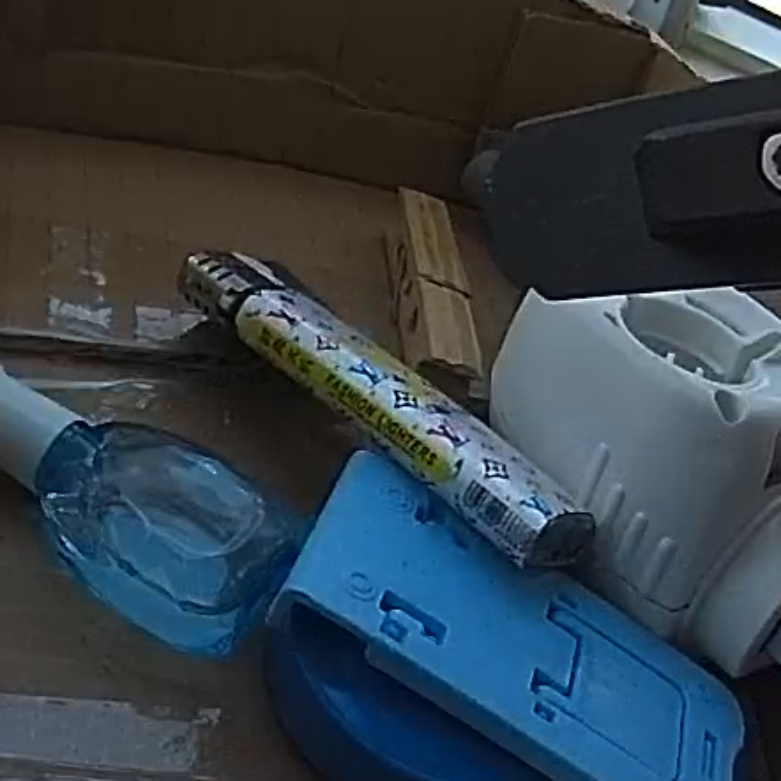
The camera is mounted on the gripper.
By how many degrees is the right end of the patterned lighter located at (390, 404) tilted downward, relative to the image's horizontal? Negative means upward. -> 39
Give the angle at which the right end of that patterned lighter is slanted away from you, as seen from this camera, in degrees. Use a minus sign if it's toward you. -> -28
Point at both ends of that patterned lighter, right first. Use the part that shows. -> (579, 566) and (189, 256)
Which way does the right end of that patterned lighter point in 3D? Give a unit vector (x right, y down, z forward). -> [0.71, 0.53, -0.46]
